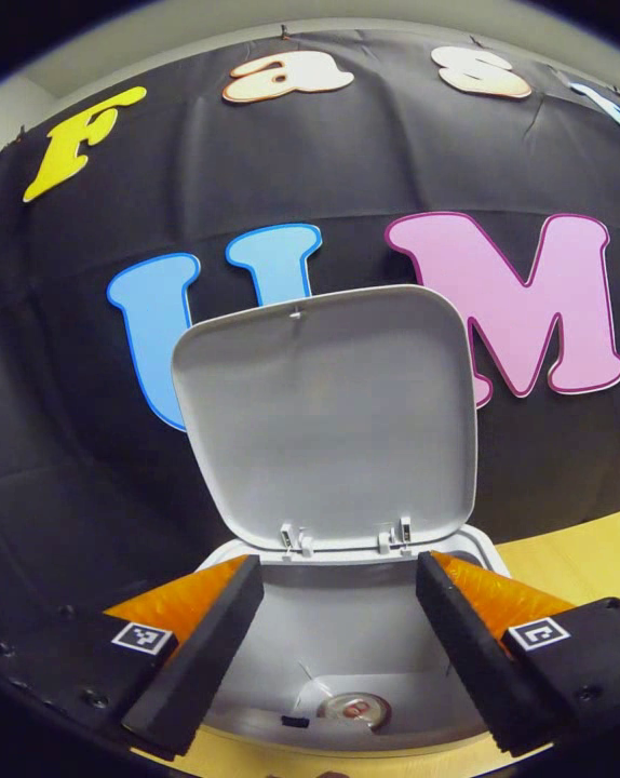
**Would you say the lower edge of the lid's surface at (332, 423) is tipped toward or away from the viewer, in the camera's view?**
Away.

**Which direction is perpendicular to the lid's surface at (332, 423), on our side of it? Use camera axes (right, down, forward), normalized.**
x=-0.16, y=0.23, z=-0.96

